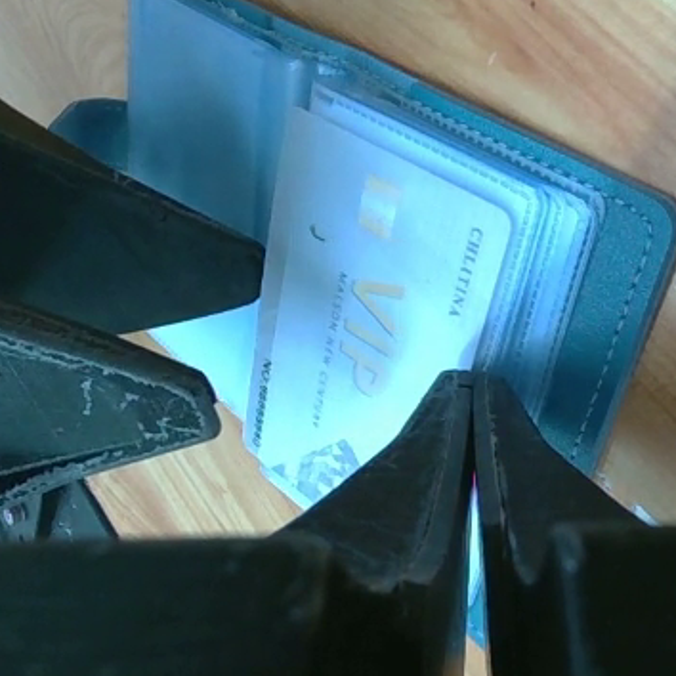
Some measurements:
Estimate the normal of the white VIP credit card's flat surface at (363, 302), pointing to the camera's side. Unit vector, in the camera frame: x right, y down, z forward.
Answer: (-0.74, 0.23, -0.63)
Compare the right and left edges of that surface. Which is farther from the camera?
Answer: Left
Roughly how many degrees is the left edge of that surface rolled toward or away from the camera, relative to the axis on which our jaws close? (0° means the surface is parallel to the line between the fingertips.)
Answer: 38° away
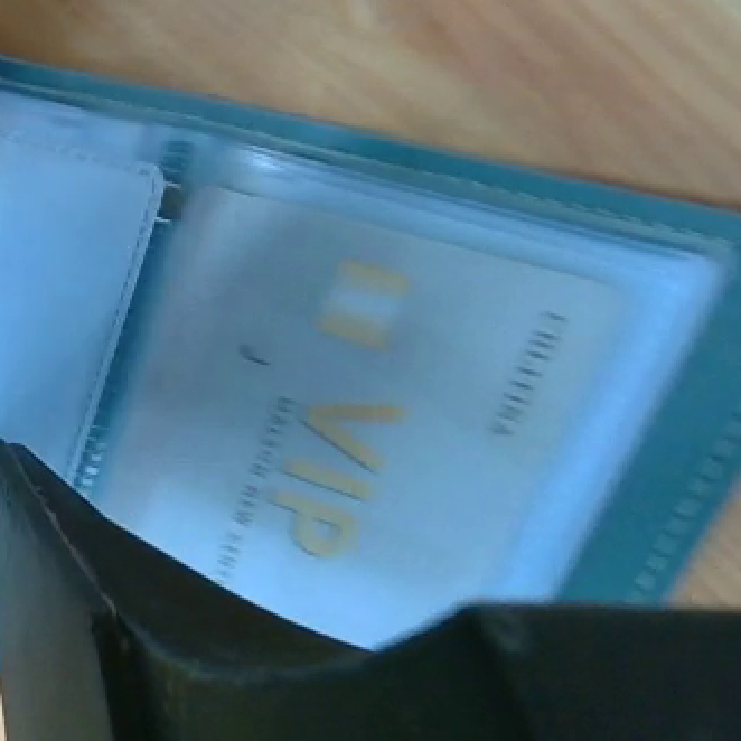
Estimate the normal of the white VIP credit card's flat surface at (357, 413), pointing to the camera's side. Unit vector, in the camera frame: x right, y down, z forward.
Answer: (0.09, 0.27, -0.96)
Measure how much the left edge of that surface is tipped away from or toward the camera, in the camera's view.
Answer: 4° toward
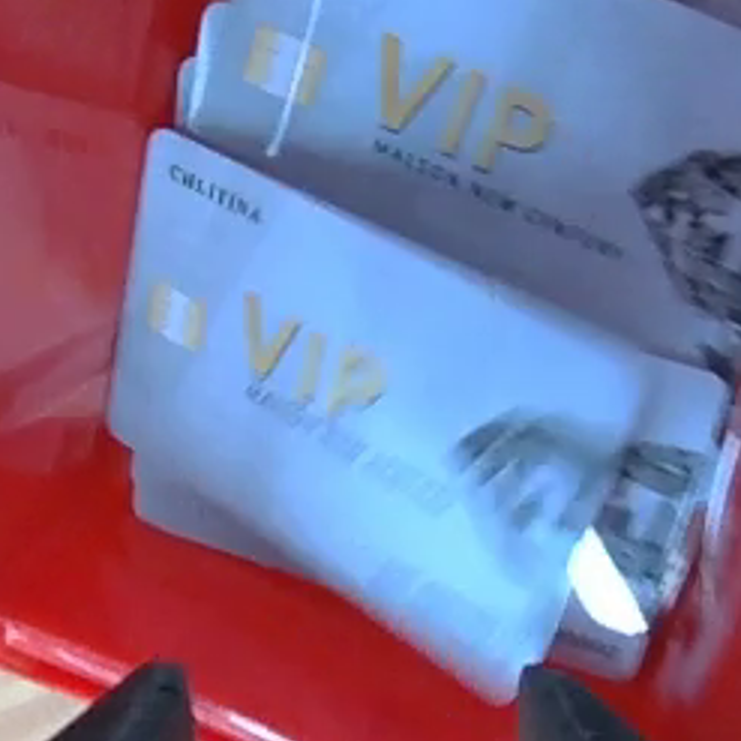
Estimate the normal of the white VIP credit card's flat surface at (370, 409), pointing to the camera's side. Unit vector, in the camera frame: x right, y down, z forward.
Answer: (-0.30, 0.28, -0.91)
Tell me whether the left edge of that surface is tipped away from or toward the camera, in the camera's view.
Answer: Away
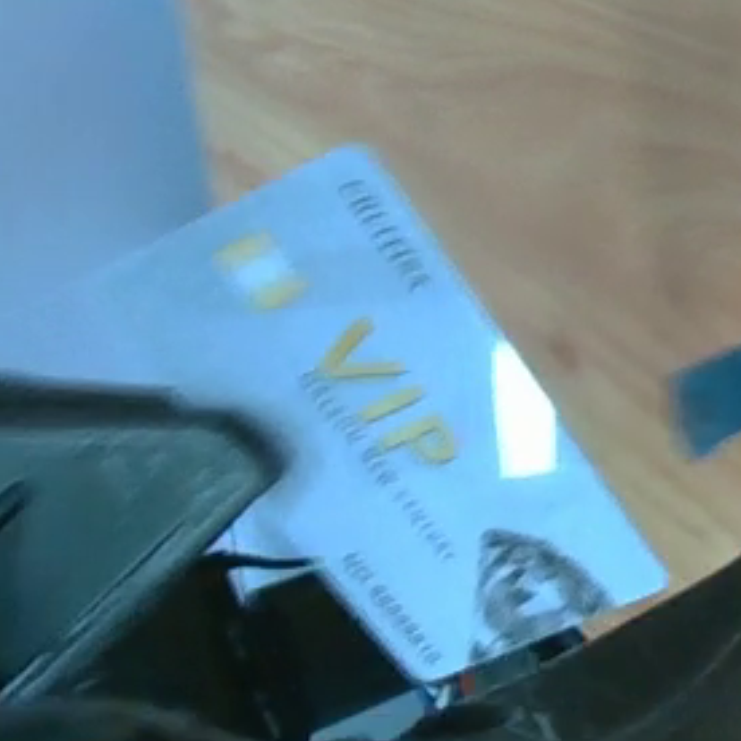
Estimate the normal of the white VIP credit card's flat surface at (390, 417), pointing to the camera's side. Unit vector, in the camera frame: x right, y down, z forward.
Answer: (-0.48, 0.34, -0.81)
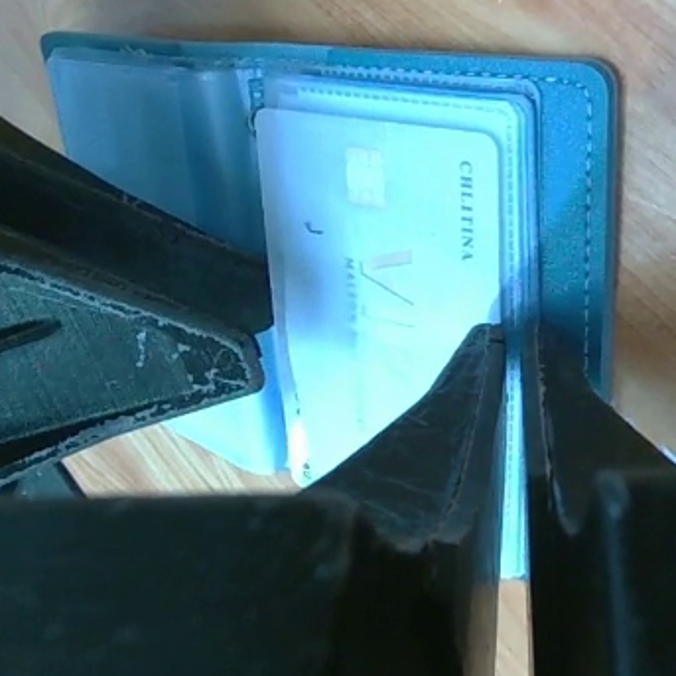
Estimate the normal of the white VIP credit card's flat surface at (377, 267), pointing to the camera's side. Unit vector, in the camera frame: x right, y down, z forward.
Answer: (-0.69, 0.35, -0.63)
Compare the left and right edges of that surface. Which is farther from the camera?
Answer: Left
